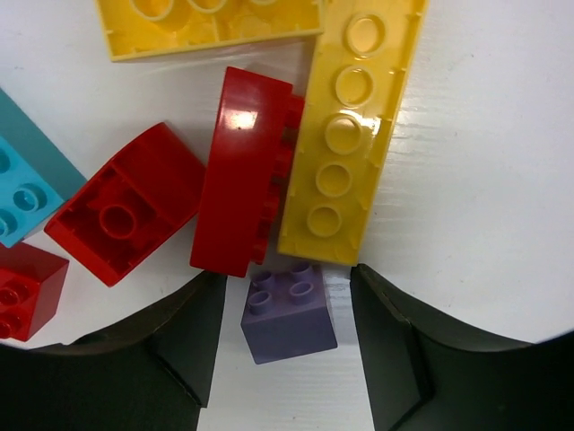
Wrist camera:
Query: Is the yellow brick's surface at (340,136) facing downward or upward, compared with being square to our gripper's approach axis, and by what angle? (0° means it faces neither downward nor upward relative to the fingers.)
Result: 30 degrees upward.
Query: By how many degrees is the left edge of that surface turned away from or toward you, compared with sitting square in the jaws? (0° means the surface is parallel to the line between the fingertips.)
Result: 1 degree toward me.
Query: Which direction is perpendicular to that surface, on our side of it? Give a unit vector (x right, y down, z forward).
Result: [0.00, 0.32, -0.95]
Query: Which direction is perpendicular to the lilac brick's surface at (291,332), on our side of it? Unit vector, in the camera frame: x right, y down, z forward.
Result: [-0.06, 0.31, -0.95]
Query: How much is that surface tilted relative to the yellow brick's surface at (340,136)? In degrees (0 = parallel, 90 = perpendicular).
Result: 4 degrees.
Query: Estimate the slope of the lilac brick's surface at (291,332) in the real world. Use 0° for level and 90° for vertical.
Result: 3 degrees.
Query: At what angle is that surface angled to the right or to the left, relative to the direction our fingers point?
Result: 4 degrees to the left.
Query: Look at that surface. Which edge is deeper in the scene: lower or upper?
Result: The lower edge.
